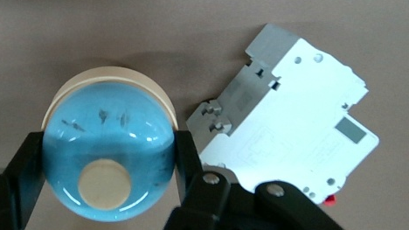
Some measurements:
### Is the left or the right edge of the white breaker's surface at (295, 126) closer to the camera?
left

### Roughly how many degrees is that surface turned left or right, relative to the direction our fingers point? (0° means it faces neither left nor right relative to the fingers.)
0 degrees

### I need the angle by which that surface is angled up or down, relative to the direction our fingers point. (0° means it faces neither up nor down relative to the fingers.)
down by 5 degrees

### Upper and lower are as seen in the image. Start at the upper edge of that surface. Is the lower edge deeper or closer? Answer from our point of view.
deeper

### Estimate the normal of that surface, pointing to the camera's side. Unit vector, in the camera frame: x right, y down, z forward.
x=0.21, y=0.45, z=-0.87

